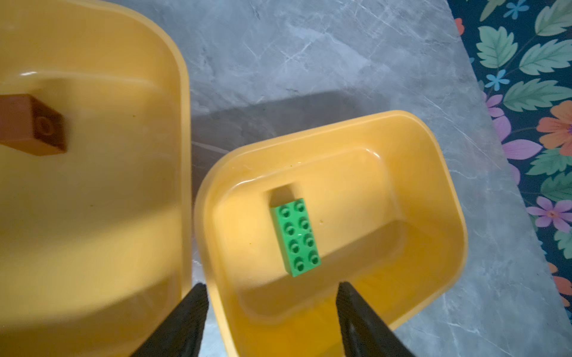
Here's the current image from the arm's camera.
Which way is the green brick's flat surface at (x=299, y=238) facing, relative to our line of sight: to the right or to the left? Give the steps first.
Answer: Normal (right, down, forward): [0.34, -0.17, -0.93]
Result: Right.
